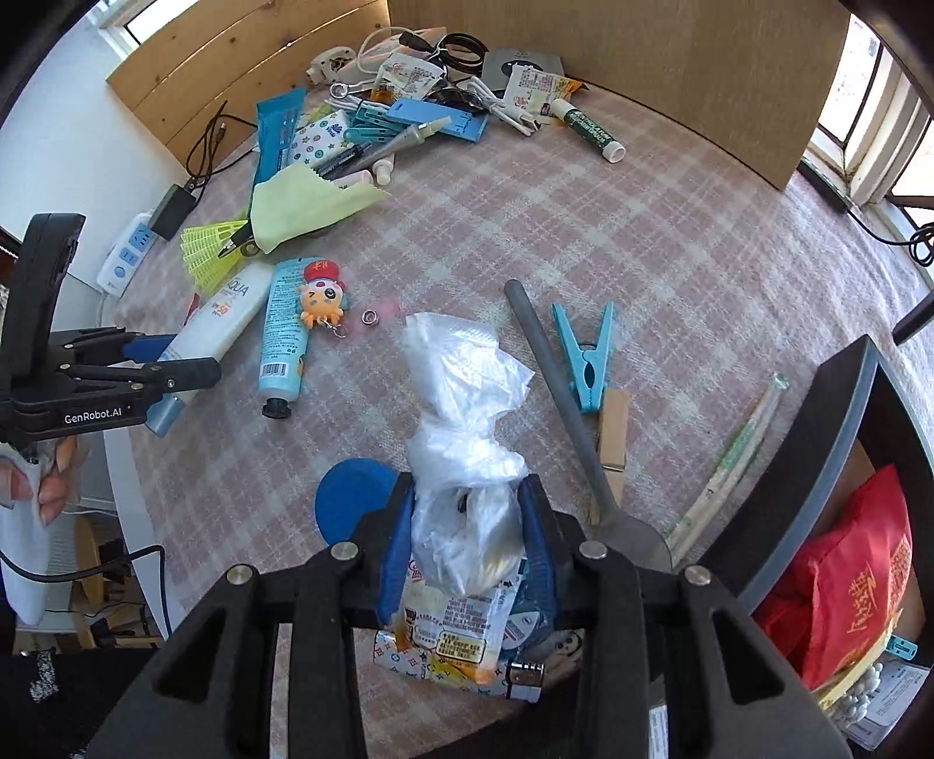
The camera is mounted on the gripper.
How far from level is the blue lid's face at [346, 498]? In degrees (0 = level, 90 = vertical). 2°.
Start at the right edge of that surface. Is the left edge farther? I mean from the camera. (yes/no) Yes.
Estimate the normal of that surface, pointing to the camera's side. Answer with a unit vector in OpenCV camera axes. [-0.23, -0.33, -0.91]
